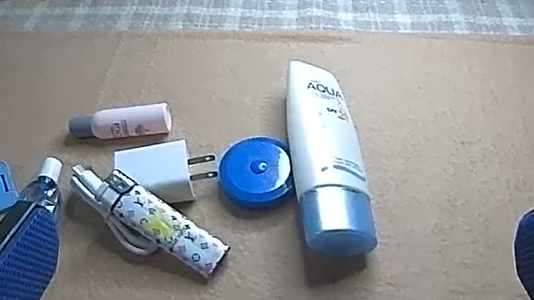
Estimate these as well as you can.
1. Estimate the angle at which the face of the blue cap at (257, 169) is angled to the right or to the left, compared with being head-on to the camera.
Left by 6°
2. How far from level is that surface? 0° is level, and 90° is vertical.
3°
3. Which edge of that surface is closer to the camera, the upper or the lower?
Lower
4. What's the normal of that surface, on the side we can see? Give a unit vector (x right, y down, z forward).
[-0.07, -0.58, -0.81]
